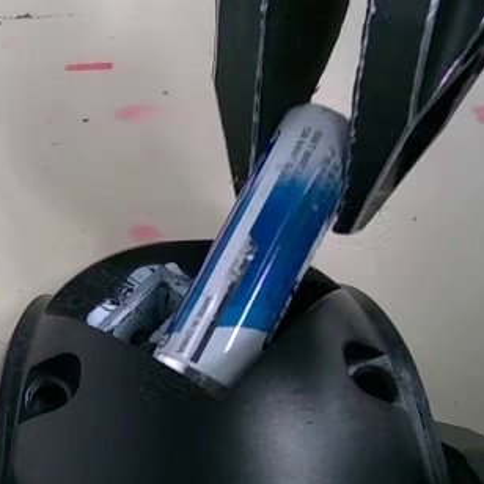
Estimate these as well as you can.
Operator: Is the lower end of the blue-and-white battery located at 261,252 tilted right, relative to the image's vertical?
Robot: No
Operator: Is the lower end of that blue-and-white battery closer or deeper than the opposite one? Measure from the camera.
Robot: Closer
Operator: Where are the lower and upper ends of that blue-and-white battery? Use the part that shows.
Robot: 194,379 and 335,112
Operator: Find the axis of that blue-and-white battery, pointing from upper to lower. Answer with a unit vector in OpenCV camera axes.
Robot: (-0.45, 0.85, -0.28)
